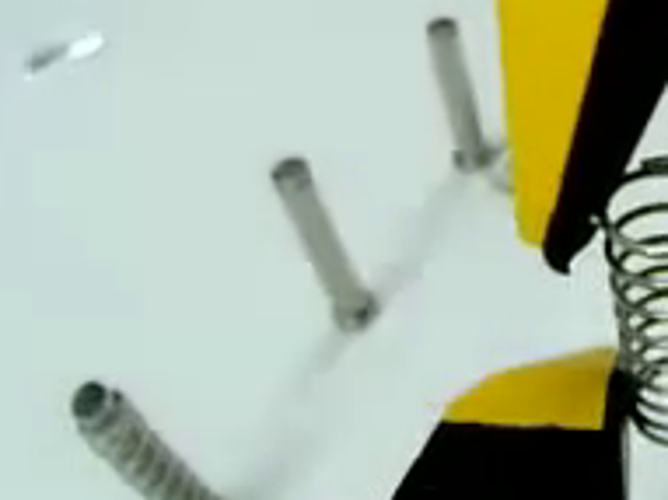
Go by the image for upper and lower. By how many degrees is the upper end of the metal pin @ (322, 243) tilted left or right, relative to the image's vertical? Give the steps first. Ends: upper (282, 159); lower (365, 325)
Result: 26° left
